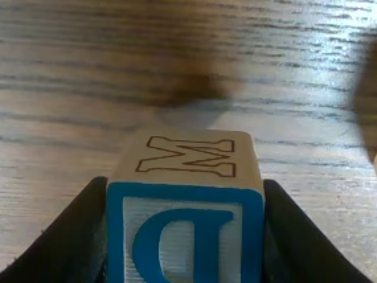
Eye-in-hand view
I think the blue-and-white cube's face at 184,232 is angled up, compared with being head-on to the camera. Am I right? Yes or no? No.
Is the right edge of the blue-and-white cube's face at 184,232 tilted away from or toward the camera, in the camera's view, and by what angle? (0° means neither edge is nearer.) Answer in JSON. {"direction": "toward", "degrees": 2}
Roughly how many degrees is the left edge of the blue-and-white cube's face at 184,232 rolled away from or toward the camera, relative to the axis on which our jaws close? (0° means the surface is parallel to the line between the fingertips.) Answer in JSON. {"direction": "away", "degrees": 2}
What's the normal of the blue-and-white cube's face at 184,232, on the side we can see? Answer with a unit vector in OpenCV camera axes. x=-0.02, y=0.38, z=-0.92
